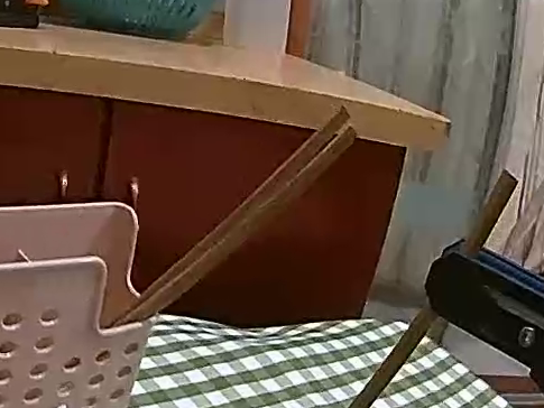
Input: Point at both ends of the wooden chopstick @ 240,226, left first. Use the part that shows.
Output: 120,326 and 352,117
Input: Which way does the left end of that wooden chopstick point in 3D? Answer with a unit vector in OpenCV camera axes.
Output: (-0.75, 0.63, 0.18)
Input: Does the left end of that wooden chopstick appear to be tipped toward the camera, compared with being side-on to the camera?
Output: No
